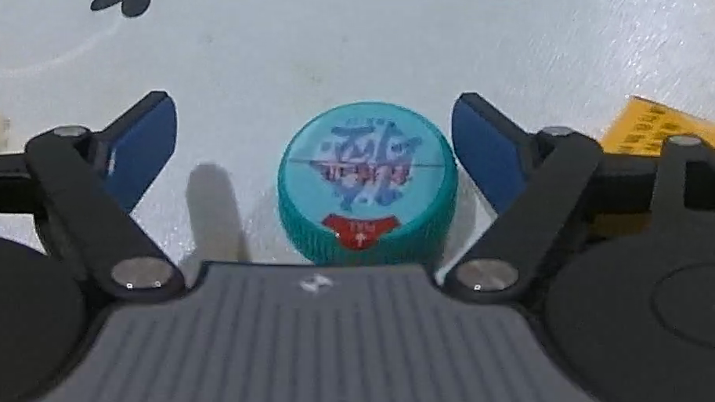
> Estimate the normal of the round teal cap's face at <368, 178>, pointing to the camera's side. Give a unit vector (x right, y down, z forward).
x=-0.02, y=-0.48, z=-0.88
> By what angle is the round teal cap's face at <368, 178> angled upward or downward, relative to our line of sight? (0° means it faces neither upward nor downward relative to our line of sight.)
31° up
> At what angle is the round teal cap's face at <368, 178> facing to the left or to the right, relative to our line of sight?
0°
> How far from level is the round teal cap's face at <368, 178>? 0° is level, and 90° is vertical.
1°
